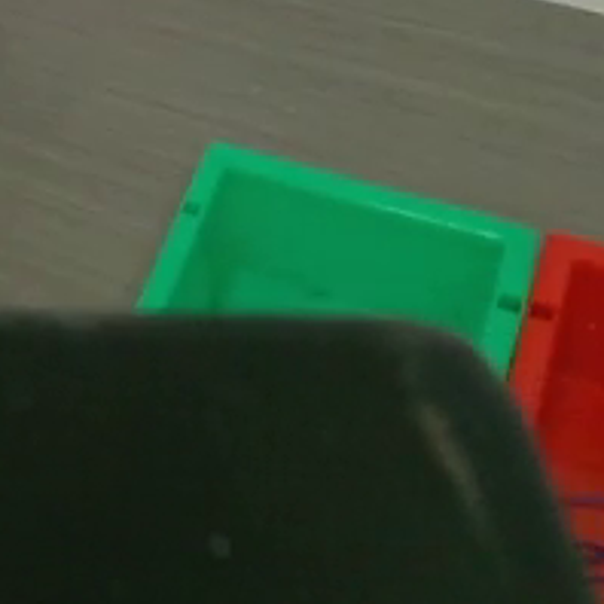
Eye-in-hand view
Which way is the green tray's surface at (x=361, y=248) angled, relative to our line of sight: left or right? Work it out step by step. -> Normal (right, down, forward): x=-0.32, y=0.81, z=-0.49
Result: left
